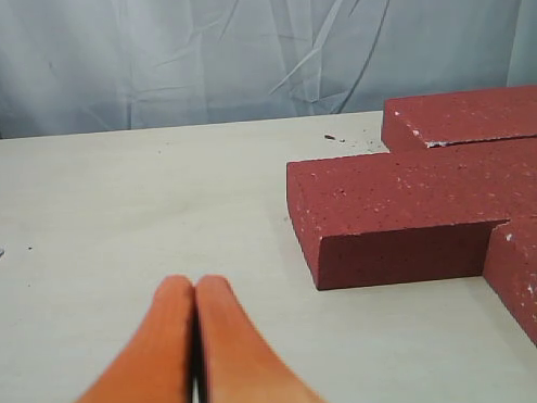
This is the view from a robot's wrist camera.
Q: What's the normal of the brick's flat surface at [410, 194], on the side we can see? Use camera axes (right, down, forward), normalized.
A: (0.00, -0.85, -0.53)
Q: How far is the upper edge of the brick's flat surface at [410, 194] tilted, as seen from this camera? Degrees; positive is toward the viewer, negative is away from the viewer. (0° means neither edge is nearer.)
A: -60
